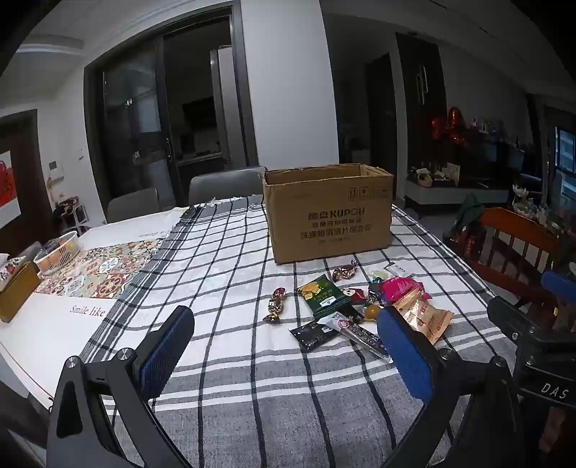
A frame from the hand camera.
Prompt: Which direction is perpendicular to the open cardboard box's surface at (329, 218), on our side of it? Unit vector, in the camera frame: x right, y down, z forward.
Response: [0.10, 0.45, -0.89]

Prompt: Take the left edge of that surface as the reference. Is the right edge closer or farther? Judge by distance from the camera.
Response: farther

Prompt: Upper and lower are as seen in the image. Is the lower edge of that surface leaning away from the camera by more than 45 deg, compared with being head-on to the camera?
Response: no

